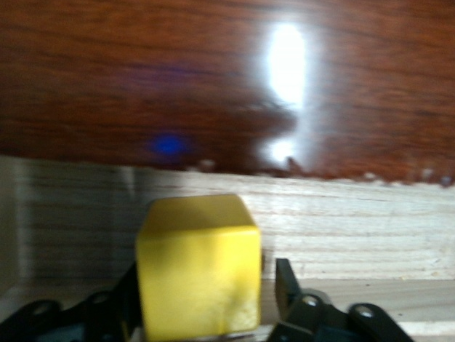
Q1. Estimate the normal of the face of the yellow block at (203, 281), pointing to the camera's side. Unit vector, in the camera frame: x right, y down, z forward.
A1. (0.14, 0.20, -0.97)

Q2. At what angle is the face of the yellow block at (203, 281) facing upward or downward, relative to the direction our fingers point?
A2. 5° downward.

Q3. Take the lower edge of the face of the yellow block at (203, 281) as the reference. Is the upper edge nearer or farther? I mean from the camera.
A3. Nearer.

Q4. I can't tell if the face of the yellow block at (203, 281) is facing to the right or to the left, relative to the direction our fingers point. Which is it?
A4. To the right.

